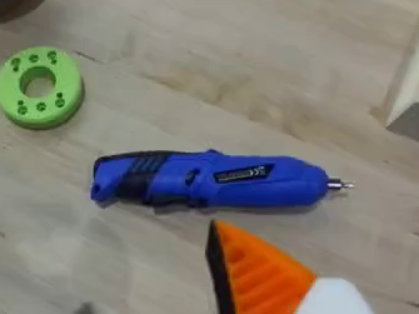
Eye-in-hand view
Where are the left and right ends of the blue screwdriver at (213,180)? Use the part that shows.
(92,174) and (353,187)
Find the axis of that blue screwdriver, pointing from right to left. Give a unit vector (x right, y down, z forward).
x=-0.99, y=-0.06, z=-0.10
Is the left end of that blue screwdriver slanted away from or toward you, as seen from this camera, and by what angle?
7° toward
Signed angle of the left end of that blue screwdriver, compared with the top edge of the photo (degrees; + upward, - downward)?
3
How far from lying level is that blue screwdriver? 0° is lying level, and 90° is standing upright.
2°
